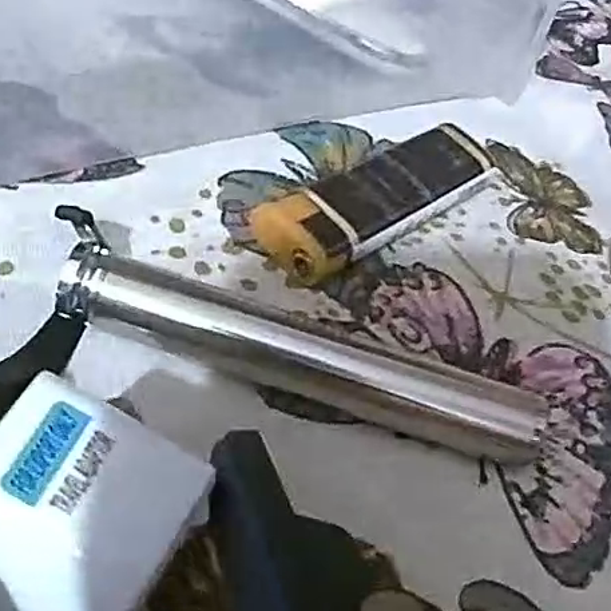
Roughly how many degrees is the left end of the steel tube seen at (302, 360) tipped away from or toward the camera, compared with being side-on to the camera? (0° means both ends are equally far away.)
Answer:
2 degrees toward the camera.
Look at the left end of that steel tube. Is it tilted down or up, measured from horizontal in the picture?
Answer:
Up.
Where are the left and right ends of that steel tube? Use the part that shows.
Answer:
(61, 274) and (541, 443)
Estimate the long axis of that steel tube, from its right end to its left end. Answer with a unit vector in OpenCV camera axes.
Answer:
[-0.95, -0.33, -0.01]
